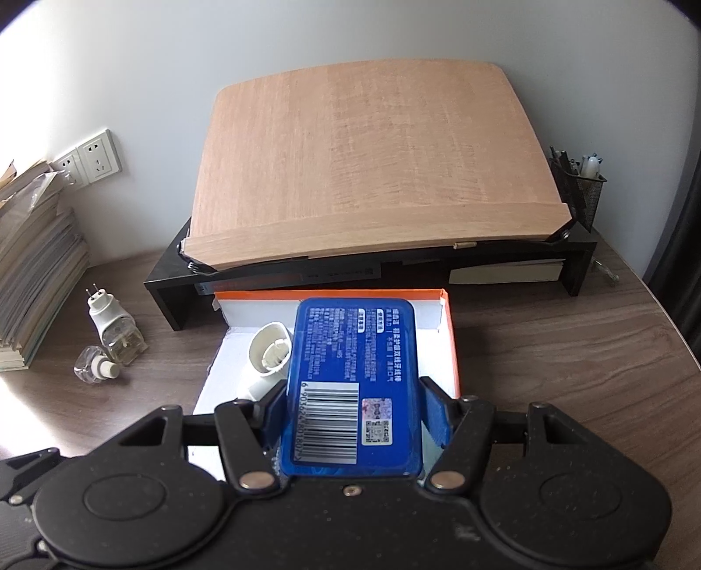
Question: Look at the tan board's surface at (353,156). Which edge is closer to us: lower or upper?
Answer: the lower edge

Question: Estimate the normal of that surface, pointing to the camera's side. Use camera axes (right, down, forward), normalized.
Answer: [-0.09, -0.26, -0.96]

